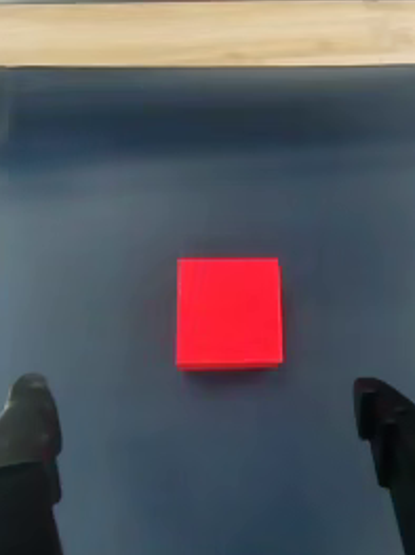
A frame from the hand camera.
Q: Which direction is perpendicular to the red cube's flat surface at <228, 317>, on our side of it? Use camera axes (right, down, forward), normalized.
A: (0.01, -0.21, -0.98)
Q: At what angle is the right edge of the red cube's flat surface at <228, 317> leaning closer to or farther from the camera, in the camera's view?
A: 3° farther
